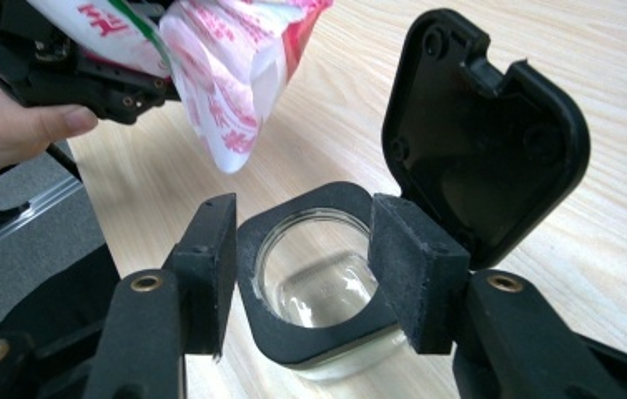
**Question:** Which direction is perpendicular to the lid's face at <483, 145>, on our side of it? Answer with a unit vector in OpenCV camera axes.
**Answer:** (-0.94, 0.28, -0.20)

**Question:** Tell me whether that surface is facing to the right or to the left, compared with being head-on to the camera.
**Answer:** to the left

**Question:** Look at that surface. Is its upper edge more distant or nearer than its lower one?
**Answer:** nearer

